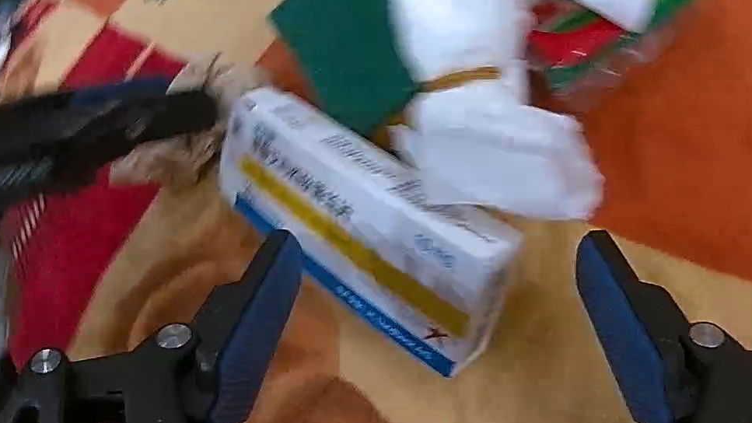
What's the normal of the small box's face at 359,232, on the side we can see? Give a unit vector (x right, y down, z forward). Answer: [-0.63, 0.14, -0.77]
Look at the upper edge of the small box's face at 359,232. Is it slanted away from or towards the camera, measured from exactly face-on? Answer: Towards the camera
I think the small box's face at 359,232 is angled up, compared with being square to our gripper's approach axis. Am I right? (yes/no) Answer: Yes
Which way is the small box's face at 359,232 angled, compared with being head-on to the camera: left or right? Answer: Left
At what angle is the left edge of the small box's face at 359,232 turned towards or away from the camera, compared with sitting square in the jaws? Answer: 33° away from the camera
